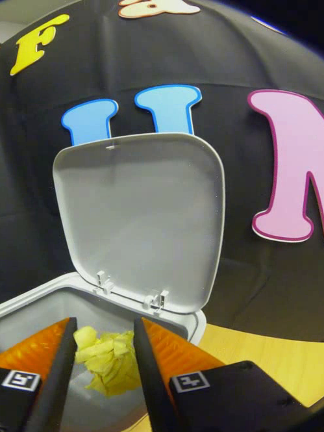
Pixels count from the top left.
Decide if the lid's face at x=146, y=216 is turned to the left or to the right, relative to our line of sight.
Left
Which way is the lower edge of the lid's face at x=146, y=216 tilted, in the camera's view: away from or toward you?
Away
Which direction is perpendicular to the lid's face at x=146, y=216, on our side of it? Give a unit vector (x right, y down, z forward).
(-0.41, 0.28, -0.87)
